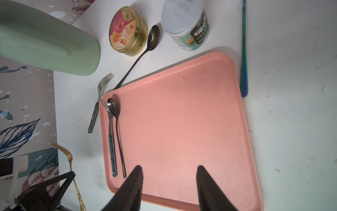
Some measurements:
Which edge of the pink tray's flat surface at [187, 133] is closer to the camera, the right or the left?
right

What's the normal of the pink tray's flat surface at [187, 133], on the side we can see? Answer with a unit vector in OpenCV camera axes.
(-0.48, -0.01, -0.88)

